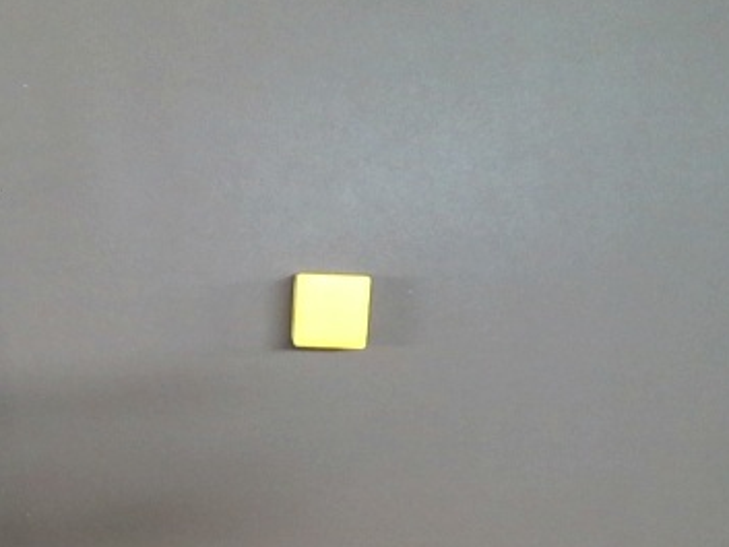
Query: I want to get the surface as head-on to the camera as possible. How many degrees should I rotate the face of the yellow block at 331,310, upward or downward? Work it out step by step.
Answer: Normal (right, down, forward): (0.09, -0.04, -1.00)
Result: 0°
